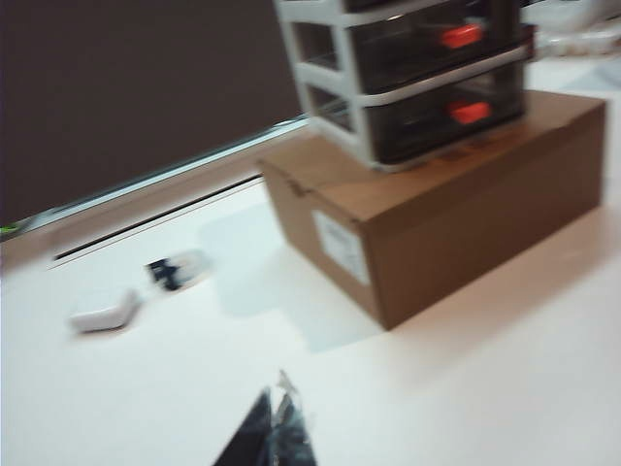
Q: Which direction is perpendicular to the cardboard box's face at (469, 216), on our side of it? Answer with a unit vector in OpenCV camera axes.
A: [0.44, 0.32, -0.84]
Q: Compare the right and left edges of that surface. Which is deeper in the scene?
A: The right edge.
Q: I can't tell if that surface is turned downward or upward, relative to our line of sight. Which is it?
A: Downward.
